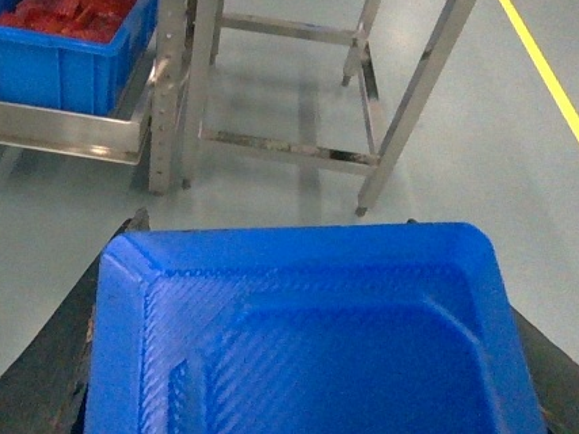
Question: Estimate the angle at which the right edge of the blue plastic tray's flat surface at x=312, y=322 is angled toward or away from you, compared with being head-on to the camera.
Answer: 6° away

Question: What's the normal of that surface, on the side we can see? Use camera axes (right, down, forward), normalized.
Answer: [0.06, -0.24, -0.97]

